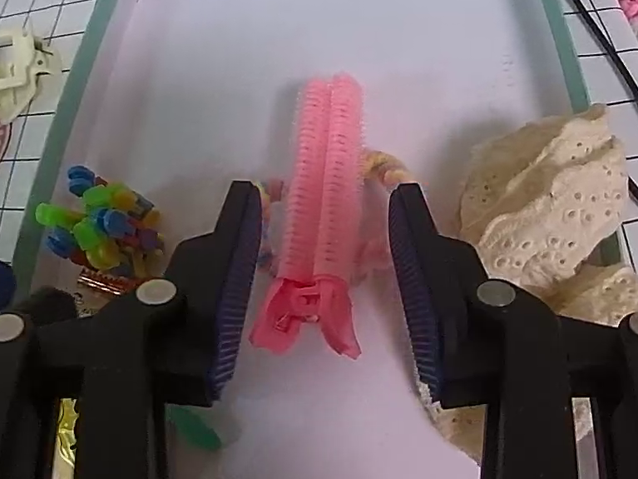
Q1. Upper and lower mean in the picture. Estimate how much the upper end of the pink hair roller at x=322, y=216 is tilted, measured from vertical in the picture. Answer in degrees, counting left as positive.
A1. -7

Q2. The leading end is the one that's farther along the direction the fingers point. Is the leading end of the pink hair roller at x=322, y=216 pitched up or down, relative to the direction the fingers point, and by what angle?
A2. up by 39°

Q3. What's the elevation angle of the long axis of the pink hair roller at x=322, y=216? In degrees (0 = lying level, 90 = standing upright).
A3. 1°

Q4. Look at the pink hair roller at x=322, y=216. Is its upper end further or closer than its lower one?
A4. further

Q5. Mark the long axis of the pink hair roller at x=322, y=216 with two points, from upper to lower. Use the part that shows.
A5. x=338, y=73 and x=305, y=357

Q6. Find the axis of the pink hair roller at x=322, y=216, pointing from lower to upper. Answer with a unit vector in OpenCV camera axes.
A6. (0.11, -0.95, 0.28)

